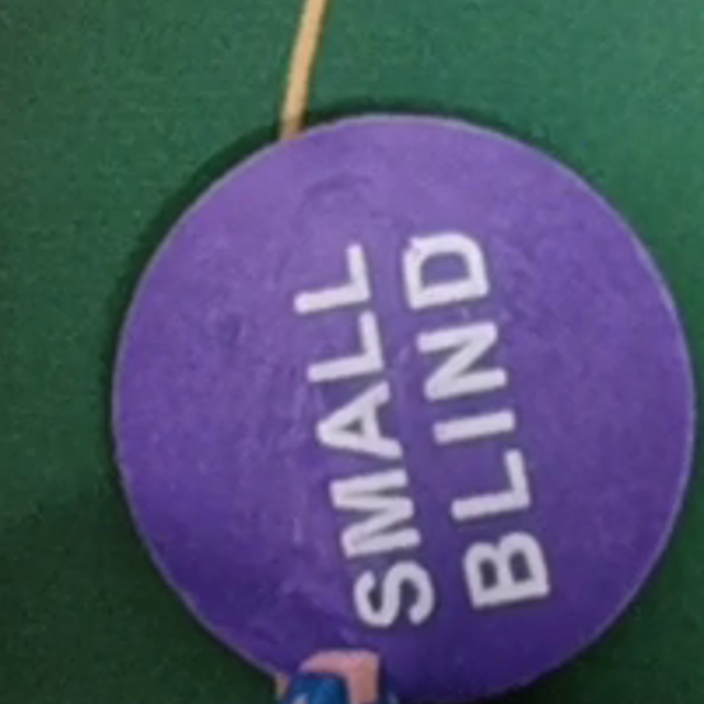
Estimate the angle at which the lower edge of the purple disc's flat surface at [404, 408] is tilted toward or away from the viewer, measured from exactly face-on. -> 3 degrees away
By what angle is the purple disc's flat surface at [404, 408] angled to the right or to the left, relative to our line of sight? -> 8 degrees left
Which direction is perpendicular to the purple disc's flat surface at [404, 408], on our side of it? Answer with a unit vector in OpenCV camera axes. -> (-0.19, 0.01, -0.98)
